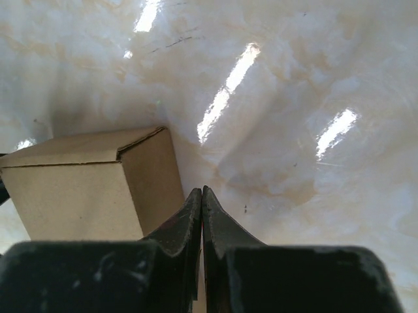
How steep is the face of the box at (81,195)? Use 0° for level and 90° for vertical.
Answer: 1 degree.
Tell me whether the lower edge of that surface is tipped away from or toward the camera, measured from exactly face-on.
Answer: Away from the camera.
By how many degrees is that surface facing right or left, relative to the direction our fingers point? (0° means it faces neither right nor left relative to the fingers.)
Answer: Left by 20 degrees.
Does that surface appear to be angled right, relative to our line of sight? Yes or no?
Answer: No.
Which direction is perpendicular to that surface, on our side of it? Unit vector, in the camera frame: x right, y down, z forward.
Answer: x=-0.30, y=0.35, z=-0.89
